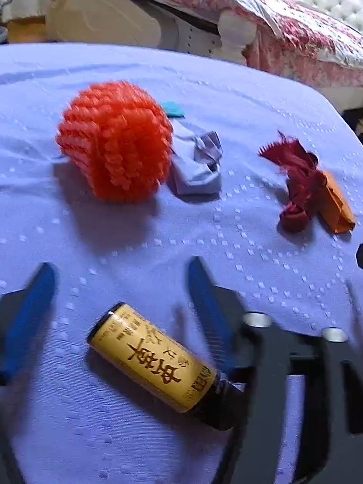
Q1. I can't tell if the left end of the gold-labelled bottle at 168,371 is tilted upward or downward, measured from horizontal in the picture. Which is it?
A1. Up.

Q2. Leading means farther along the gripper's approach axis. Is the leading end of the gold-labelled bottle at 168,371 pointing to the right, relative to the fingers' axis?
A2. No.

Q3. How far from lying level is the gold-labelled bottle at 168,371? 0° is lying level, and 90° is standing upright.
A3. 4 deg.

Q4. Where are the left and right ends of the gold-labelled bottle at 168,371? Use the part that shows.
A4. 101,317 and 239,419

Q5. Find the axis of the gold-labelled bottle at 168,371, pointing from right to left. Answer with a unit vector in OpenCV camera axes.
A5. (-0.79, -0.61, 0.07)

